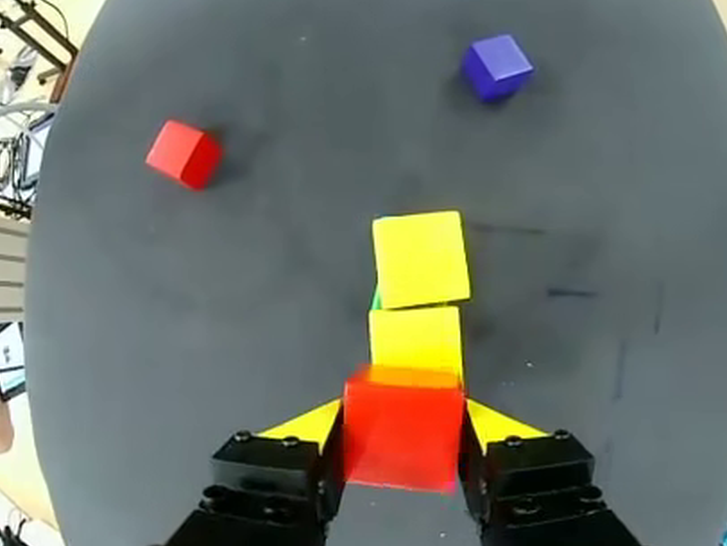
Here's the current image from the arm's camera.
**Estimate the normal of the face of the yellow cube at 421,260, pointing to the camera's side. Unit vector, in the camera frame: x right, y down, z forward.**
(-0.04, -0.05, -1.00)

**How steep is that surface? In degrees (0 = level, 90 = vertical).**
0°

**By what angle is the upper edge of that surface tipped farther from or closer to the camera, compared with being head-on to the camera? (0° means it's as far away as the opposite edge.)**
farther by 5°

